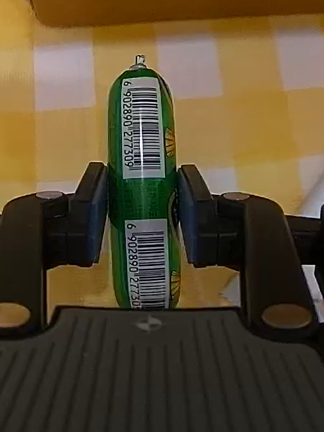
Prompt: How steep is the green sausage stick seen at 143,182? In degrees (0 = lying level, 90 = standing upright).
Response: 3 degrees

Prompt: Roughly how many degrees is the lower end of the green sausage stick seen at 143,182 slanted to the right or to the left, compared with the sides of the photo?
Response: 0 degrees

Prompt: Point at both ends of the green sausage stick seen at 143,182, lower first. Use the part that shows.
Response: 143,309 and 142,55

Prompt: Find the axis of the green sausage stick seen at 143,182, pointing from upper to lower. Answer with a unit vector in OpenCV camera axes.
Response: (0.01, 1.00, -0.05)

